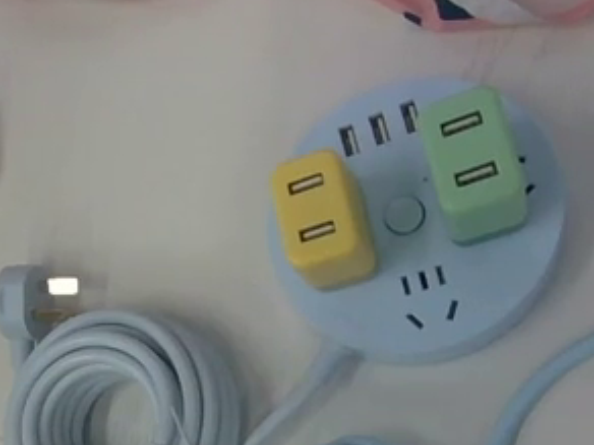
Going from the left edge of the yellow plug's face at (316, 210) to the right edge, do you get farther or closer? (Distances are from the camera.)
closer
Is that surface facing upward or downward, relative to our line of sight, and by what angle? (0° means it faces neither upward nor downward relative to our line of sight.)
15° upward
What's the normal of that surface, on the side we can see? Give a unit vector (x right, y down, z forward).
x=-0.28, y=-0.23, z=-0.93
